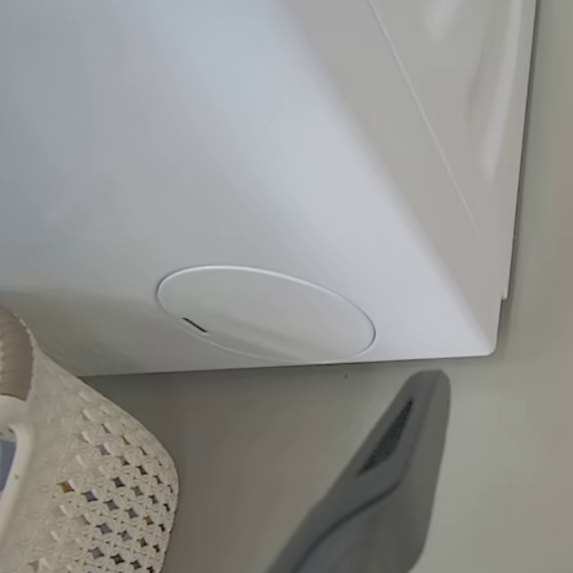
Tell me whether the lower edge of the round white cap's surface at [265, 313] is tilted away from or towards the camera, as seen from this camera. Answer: away
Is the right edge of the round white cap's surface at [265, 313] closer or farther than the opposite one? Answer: closer
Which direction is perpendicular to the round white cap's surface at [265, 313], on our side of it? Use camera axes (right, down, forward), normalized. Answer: x=-0.22, y=0.86, z=-0.45
